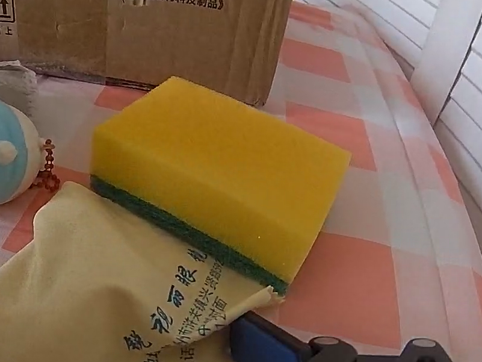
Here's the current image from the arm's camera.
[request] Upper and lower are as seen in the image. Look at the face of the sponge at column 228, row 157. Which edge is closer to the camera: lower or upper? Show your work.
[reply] Normal (right, down, forward): (0.22, -0.74, -0.64)
Result: Lower
